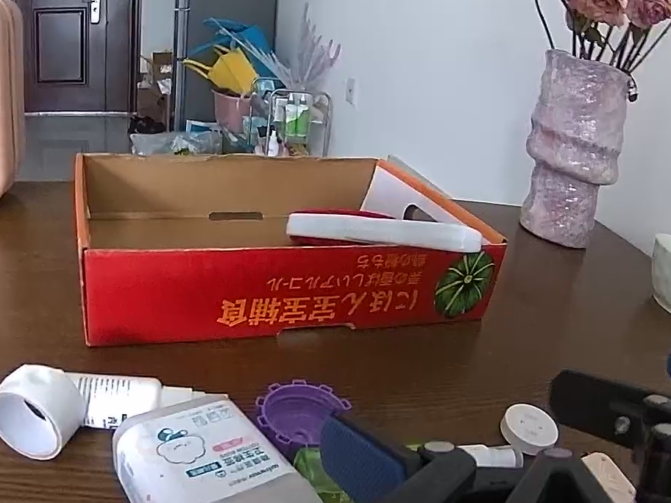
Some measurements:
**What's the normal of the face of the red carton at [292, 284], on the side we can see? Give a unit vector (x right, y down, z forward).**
(0.40, 0.49, -0.78)

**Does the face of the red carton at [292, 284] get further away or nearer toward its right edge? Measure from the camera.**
Further away.

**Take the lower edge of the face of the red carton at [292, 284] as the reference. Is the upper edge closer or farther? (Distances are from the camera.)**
Closer.

